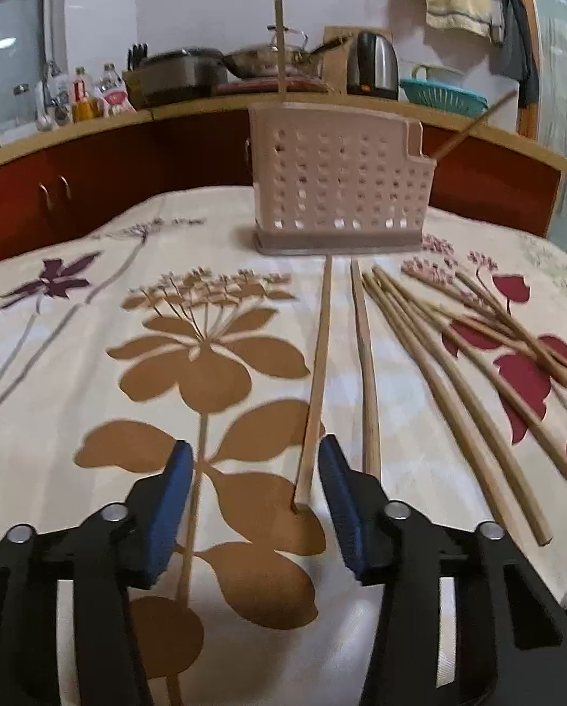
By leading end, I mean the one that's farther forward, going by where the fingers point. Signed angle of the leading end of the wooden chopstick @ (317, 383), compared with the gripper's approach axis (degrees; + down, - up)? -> -29
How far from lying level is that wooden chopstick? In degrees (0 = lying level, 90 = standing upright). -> 0 degrees
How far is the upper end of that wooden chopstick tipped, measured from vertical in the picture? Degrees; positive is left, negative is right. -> -6
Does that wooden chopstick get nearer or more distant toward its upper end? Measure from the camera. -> More distant
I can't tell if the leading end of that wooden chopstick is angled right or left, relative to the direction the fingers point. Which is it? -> Right
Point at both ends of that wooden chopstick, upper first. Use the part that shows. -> (328, 255) and (300, 510)
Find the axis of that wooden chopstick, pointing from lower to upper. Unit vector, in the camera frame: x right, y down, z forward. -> x=0.15, y=-0.66, z=0.74
